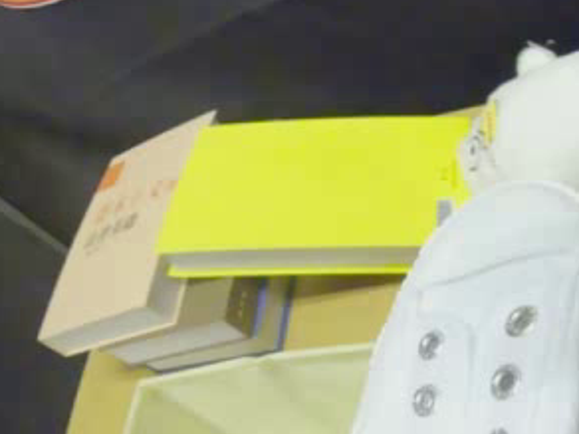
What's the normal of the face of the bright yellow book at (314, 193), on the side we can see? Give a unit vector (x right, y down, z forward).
x=-0.18, y=-0.64, z=-0.75
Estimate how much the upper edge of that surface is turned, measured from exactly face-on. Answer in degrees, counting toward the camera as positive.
-43
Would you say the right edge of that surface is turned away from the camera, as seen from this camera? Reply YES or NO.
NO
